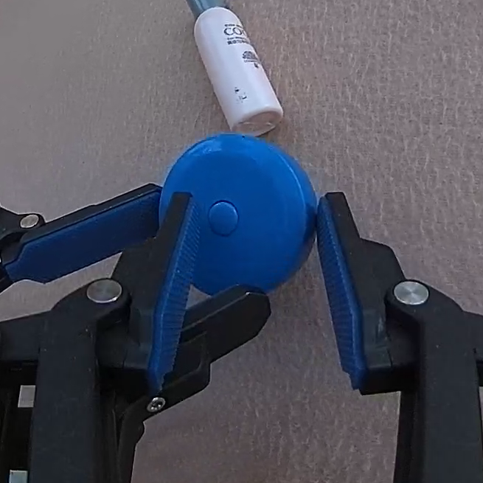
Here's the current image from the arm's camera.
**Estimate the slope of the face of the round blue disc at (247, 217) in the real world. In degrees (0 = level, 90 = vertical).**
16°

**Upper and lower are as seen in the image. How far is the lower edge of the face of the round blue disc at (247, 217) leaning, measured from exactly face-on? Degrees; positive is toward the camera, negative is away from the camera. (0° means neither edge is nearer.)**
-8

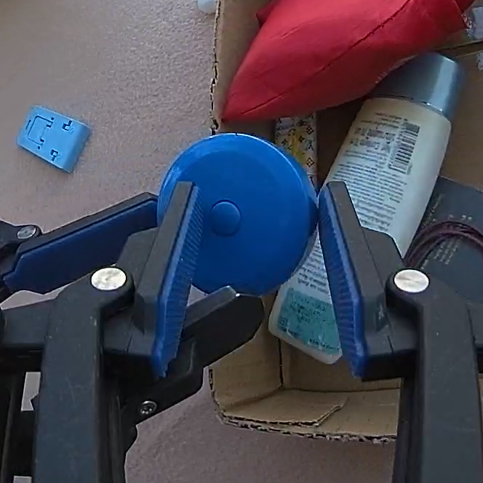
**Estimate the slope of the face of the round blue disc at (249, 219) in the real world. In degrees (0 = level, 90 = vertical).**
23°

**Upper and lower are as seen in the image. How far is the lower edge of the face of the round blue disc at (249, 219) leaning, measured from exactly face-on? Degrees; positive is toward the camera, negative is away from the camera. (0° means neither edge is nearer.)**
-7

